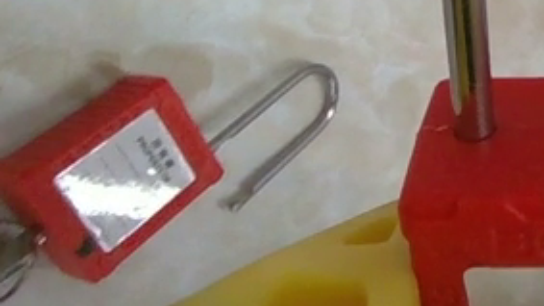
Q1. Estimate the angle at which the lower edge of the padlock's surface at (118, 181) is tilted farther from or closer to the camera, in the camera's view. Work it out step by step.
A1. Normal (right, down, forward): [0.59, 0.13, -0.80]
Result: 10 deg farther.

